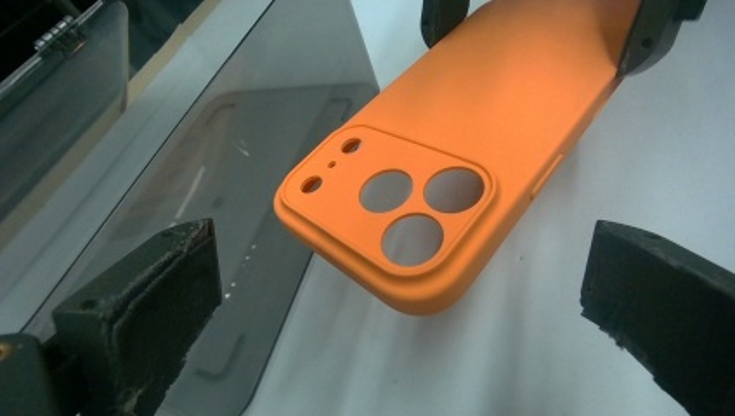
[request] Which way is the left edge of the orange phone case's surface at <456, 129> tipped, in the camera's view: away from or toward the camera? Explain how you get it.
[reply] Normal (right, down, forward): [-0.25, -0.62, -0.74]
Result: Away
